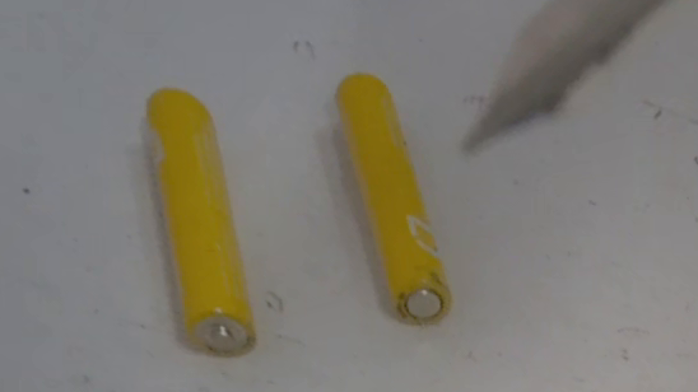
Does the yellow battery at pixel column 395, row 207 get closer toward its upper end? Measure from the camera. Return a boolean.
false
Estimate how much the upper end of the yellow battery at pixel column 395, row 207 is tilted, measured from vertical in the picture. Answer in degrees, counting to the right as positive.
-16
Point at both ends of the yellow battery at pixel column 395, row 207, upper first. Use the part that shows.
column 355, row 74 and column 429, row 323
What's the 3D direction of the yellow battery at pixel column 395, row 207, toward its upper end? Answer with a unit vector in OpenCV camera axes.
(-0.16, -0.69, 0.70)
